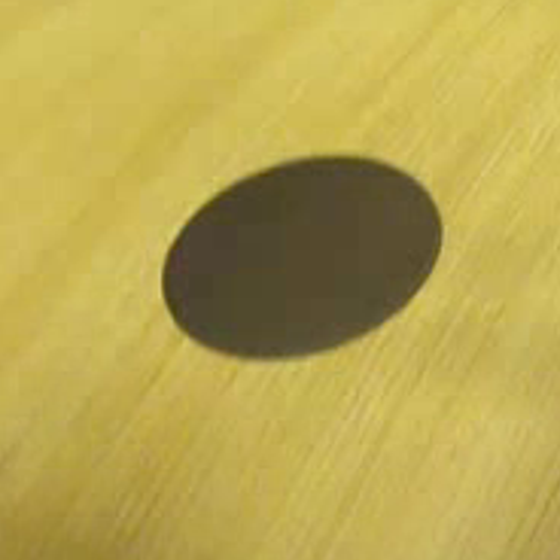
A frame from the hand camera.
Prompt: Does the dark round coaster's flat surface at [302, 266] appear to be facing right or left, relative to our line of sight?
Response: left

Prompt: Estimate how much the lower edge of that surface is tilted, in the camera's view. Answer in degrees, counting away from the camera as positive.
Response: -44

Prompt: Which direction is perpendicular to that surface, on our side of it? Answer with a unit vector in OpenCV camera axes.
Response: [-0.24, -0.66, -0.71]

